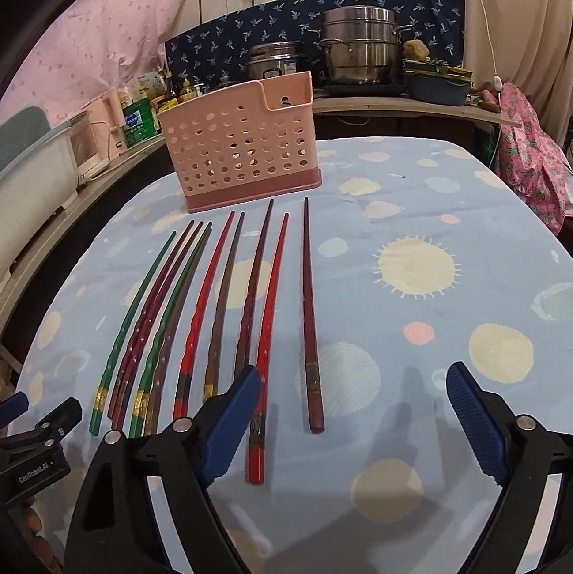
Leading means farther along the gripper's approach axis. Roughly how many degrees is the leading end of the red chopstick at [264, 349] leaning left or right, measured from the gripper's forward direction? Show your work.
Ends: upper [286, 213]; lower [258, 484]
Axis, lower to upper (right, down, forward): (0.08, -0.72, 0.69)
Fingers: (0.24, -0.22, 0.95)
Result: 6° left
